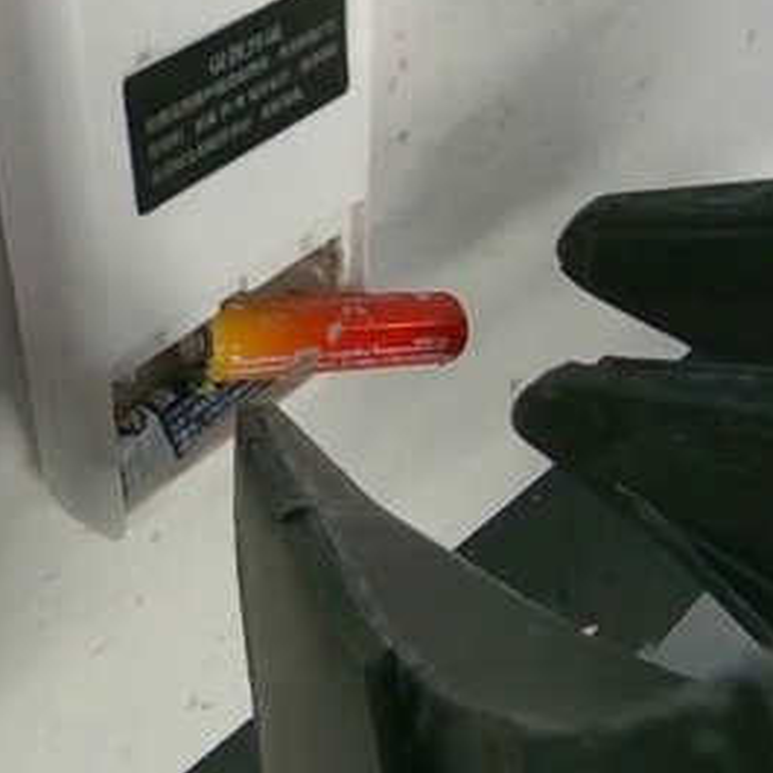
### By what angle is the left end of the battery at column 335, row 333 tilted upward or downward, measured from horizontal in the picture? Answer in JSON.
{"direction": "down", "degrees": 4}

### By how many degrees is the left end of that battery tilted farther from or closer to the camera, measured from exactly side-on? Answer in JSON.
{"direction": "closer", "degrees": 35}

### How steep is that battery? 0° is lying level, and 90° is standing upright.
19 degrees.

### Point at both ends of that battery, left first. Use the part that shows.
column 206, row 341 and column 468, row 324

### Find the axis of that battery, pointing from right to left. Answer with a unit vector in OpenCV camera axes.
x=-0.79, y=0.08, z=-0.60

